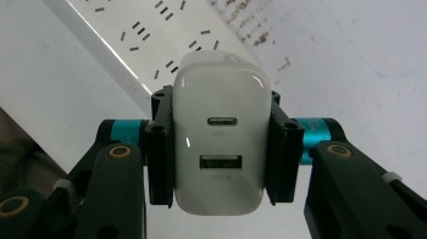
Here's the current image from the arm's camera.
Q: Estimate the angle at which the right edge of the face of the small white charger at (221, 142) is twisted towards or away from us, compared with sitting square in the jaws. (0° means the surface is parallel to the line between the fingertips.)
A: 1° towards.
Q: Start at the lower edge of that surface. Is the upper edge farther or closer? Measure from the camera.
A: Closer.
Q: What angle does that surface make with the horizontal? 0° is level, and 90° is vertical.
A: 3°.
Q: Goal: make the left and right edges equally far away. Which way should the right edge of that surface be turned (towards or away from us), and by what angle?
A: Turn it 7° towards us.
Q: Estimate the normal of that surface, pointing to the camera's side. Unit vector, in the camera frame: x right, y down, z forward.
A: x=0.09, y=0.33, z=-0.94
